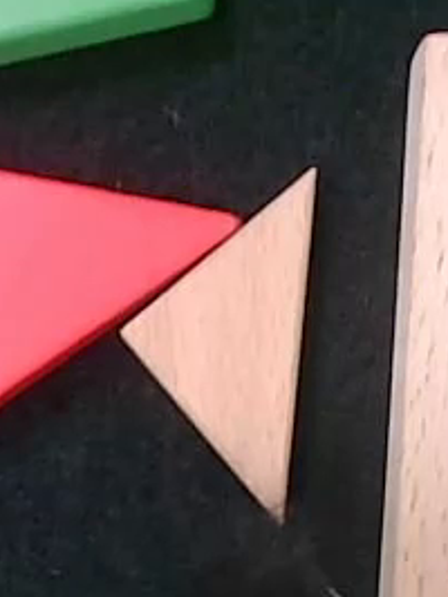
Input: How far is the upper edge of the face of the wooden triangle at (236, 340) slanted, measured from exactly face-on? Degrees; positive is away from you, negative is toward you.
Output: 4
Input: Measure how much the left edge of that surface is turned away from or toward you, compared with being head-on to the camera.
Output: Toward by 4 deg
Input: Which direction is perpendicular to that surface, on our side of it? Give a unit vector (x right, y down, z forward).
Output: [0.06, -0.10, -0.99]
